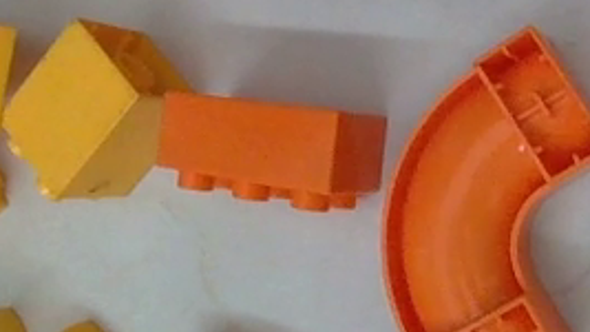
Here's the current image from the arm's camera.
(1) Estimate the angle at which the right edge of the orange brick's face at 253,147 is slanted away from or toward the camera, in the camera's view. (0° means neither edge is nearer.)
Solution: 29 degrees toward.
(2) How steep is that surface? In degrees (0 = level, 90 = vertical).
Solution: 0 degrees.
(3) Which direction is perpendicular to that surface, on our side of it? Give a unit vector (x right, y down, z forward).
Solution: (-0.45, 0.01, -0.89)
